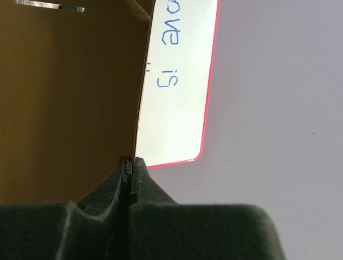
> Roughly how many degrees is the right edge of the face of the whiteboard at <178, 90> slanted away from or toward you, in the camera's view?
36° away from me
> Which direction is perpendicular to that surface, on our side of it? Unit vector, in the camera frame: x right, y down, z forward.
x=0.56, y=0.24, z=-0.80
